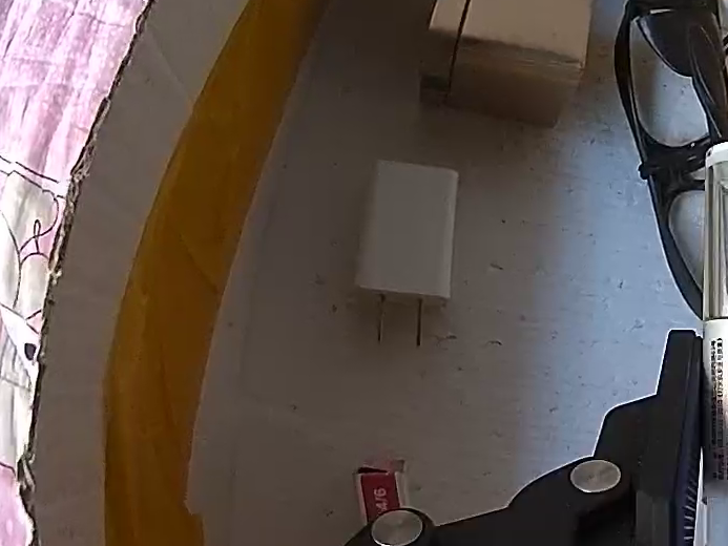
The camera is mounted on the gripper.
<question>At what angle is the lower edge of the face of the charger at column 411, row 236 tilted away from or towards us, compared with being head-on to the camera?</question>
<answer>towards by 16°</answer>
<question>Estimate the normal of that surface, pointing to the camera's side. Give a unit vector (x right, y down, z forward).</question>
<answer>[-0.06, -0.21, -0.97]</answer>
